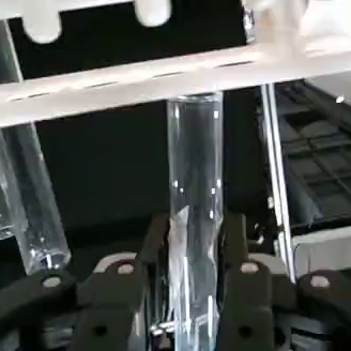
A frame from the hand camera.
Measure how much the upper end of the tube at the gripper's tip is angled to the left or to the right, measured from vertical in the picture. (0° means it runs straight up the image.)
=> 2 degrees right
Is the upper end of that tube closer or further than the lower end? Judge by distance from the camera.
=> closer
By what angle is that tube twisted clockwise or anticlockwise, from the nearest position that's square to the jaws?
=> 2 degrees clockwise
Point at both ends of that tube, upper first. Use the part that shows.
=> 198,92 and 191,350
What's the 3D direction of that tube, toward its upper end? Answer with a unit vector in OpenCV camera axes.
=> (0.02, -0.98, -0.22)
